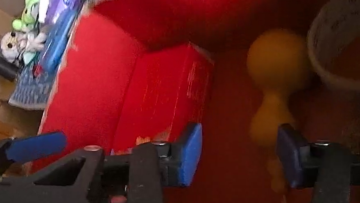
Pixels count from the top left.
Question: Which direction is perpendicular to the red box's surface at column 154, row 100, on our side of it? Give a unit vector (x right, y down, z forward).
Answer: [-0.64, -0.36, -0.68]

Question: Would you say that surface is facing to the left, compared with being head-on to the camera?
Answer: Yes.

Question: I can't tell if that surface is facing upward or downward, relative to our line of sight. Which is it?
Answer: Up.

